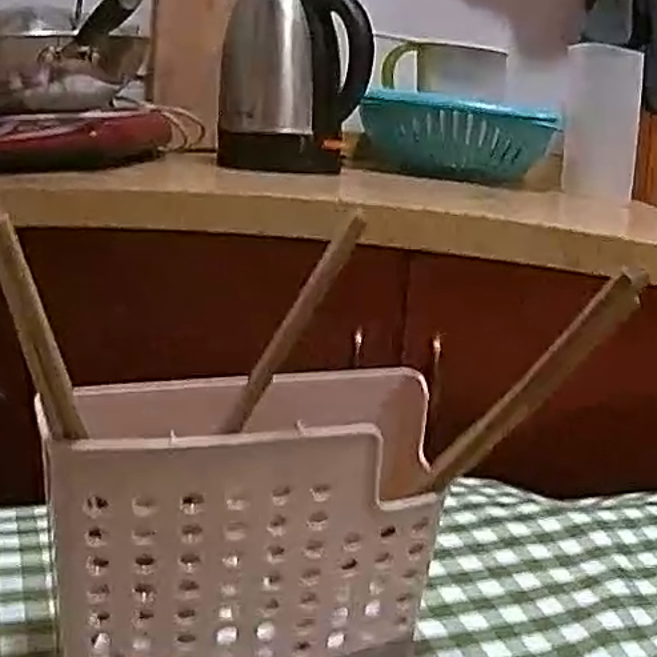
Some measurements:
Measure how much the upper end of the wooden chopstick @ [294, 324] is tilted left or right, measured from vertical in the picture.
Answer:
right by 31°
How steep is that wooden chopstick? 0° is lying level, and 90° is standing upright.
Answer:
63°
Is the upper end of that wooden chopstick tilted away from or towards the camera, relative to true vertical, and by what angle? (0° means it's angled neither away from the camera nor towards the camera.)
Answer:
towards by 1°
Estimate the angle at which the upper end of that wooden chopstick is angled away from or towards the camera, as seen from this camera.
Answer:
towards by 14°
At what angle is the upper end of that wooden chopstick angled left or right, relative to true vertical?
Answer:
right by 27°
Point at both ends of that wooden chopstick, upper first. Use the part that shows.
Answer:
[362, 211] and [226, 436]
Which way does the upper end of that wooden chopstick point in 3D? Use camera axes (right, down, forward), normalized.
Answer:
(0.52, -0.83, -0.22)
